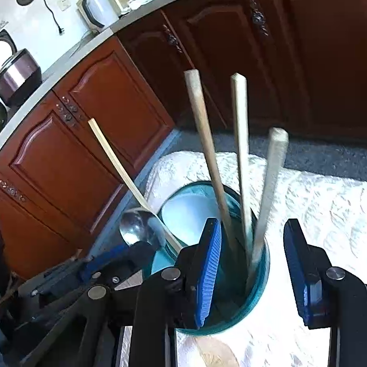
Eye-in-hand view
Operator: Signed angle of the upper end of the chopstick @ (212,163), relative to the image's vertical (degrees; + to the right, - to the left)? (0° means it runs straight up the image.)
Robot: -14
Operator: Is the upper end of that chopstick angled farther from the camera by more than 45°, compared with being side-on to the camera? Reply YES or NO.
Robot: NO
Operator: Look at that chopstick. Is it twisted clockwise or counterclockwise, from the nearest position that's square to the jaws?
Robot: CCW.
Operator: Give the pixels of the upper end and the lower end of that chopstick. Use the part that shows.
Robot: (190,69) and (236,256)
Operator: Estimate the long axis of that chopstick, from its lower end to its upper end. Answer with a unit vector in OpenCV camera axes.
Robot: [-0.27, -0.84, -0.47]
